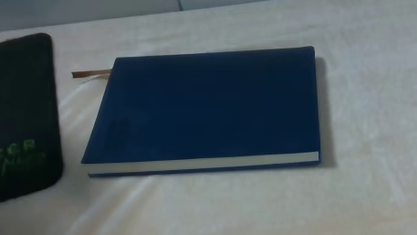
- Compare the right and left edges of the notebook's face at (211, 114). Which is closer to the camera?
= The right edge.
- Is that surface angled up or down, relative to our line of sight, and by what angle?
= 48° up.
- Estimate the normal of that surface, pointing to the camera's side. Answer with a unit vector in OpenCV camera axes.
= (-0.16, -0.74, -0.66)
